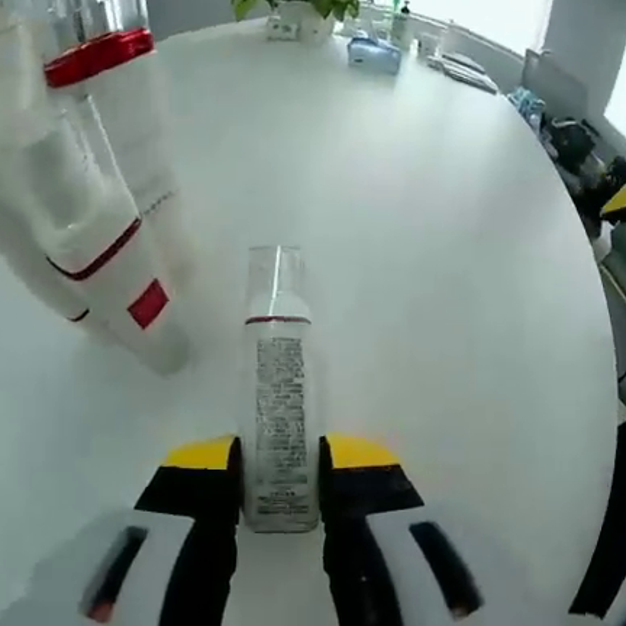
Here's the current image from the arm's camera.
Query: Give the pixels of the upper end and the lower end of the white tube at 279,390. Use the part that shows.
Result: 274,247 and 284,532
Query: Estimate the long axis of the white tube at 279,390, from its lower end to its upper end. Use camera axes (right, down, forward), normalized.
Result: (-0.09, -0.87, 0.48)
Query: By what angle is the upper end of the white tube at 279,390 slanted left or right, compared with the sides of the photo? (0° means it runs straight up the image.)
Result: Left by 2 degrees.
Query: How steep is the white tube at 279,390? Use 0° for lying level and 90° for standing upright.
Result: 0 degrees.
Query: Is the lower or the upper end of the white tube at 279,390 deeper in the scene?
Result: The upper end.
